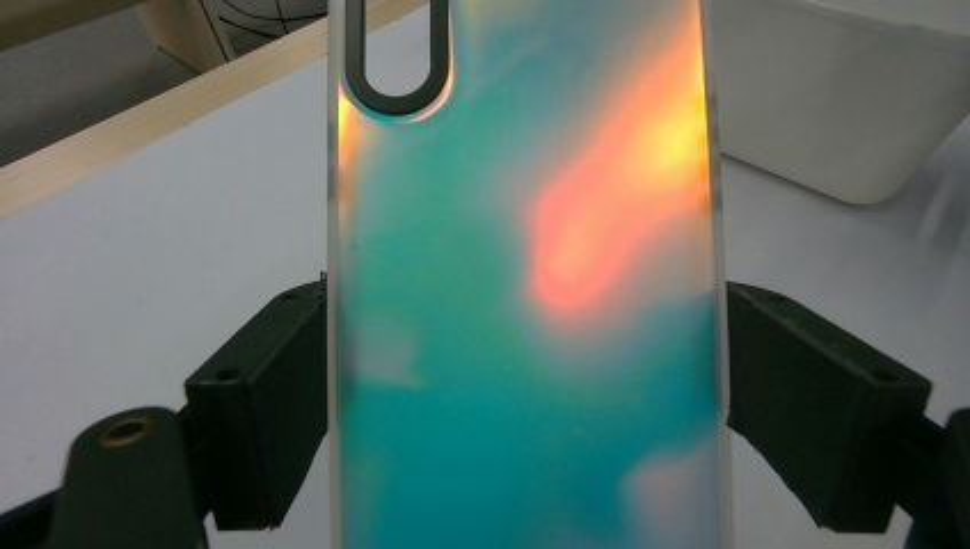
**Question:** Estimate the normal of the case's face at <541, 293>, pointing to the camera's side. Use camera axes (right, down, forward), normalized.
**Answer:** [0.06, 0.04, -1.00]

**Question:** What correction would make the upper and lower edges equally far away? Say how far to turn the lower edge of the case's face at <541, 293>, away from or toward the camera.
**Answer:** turn it 5° toward the camera

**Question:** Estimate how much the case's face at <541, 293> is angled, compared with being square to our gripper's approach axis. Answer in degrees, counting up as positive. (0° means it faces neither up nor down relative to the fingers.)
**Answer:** 15

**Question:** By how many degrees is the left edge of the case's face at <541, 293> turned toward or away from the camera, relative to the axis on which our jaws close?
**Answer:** 3° toward the camera

